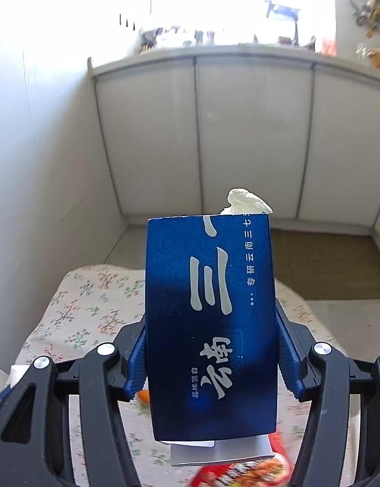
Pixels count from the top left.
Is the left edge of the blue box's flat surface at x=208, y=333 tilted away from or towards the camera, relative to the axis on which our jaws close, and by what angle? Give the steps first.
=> Normal (right, down, forward): x=-0.03, y=-0.27, z=-0.96
Line between the fingertips: x=0.99, y=0.00, z=-0.10
Result: 4° towards the camera
